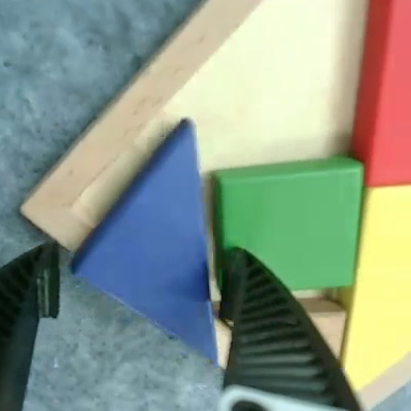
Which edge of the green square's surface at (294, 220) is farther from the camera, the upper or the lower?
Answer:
The lower edge.
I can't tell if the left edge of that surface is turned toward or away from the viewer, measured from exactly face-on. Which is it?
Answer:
Toward the viewer.
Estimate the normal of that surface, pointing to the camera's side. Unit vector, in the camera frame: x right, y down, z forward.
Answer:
(0.22, 0.39, -0.89)
